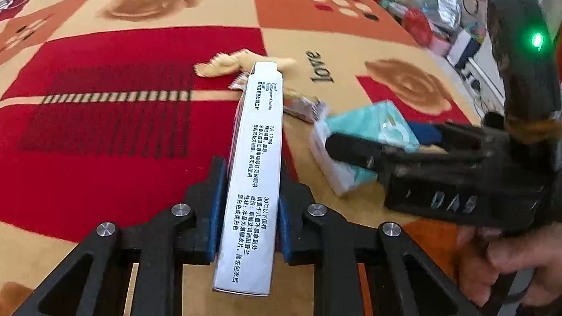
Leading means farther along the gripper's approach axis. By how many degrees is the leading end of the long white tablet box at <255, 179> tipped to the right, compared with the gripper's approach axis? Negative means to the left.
8
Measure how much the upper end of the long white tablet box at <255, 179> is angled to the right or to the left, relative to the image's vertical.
Right by 6°.
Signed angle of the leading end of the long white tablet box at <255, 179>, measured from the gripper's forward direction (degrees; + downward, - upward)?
-36
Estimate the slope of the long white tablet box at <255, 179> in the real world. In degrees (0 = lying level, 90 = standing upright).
7°.
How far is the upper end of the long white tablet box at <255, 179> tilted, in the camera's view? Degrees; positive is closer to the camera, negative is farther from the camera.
-27
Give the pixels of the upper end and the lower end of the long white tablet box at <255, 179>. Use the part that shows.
<266, 61> and <241, 294>
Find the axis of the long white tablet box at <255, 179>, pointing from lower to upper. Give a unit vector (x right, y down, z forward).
x=0.04, y=-0.89, z=0.45
